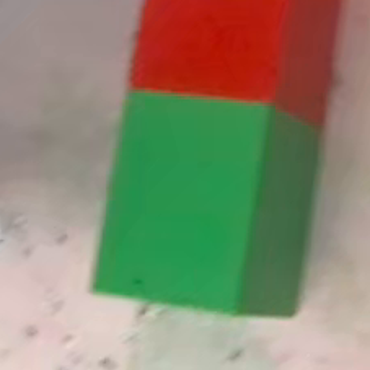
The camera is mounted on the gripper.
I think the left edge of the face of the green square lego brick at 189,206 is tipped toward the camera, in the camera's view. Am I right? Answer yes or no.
No.
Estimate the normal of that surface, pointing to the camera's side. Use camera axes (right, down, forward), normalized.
(-0.44, -0.13, -0.89)
